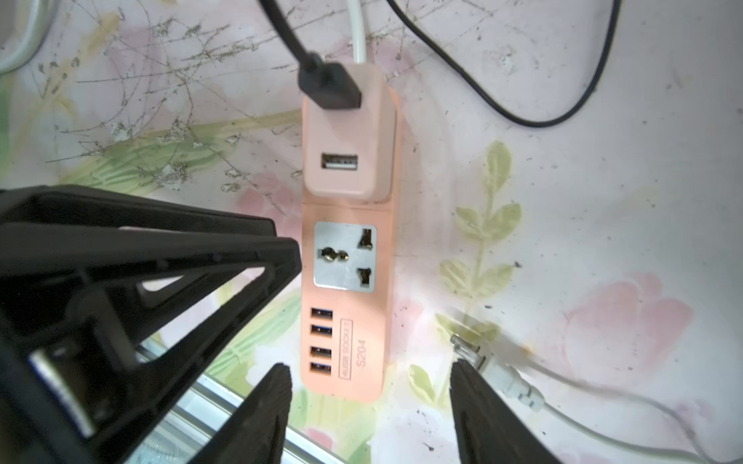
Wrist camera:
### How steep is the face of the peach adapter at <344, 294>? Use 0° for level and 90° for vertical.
0 degrees

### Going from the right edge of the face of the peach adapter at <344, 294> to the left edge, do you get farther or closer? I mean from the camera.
farther

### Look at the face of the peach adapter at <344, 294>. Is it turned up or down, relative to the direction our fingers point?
up

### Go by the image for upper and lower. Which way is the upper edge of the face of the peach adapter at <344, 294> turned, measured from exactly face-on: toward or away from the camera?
toward

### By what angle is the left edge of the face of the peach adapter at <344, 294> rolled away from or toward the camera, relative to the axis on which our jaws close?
10 degrees away

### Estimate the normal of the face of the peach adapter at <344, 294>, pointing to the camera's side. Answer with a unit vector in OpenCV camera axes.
x=-0.17, y=0.16, z=-0.97

